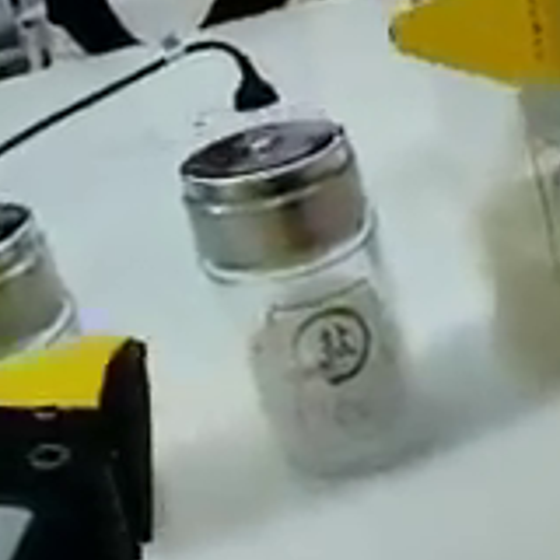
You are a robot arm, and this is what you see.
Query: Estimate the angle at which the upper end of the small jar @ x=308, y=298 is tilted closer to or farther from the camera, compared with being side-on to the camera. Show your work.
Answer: Ends: upper x=258, y=123; lower x=367, y=468
Axis, lower to upper (right, down, forward): (-0.26, -0.88, -0.39)
Result: 27 deg closer to the camera
